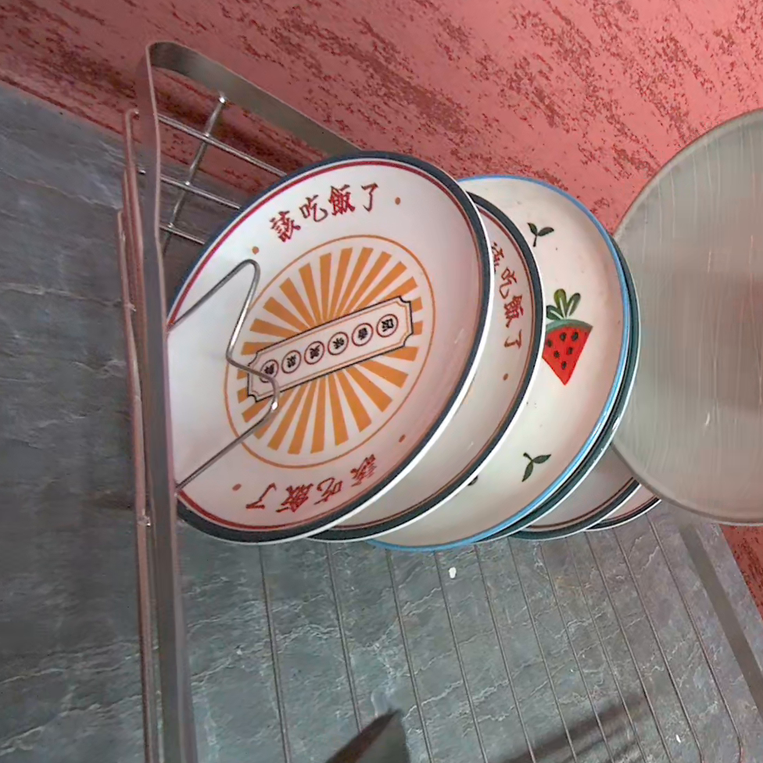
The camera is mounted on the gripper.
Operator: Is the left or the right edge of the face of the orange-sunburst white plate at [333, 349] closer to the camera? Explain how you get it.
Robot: Normal (right, down, forward): x=-0.61, y=-0.38, z=-0.70
Result: Right
